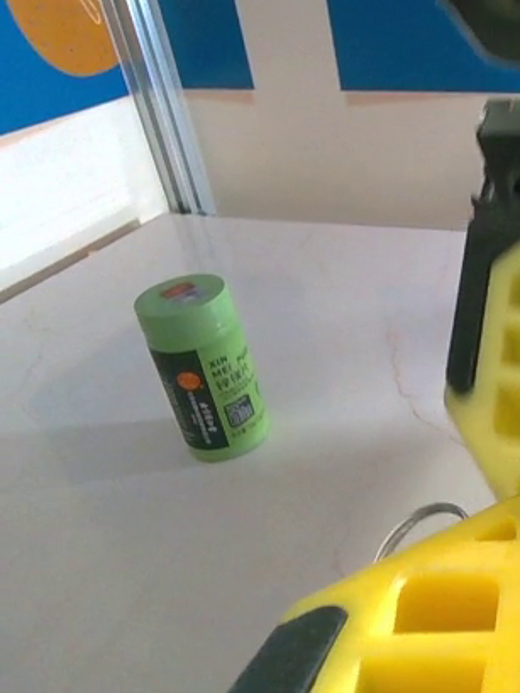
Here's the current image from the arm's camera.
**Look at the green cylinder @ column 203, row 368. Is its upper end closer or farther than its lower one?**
closer

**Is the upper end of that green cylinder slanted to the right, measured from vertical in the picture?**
no

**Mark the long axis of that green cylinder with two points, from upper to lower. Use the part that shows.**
column 172, row 278 and column 234, row 458

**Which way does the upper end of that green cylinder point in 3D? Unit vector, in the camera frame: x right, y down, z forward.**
(-0.24, -0.85, -0.47)

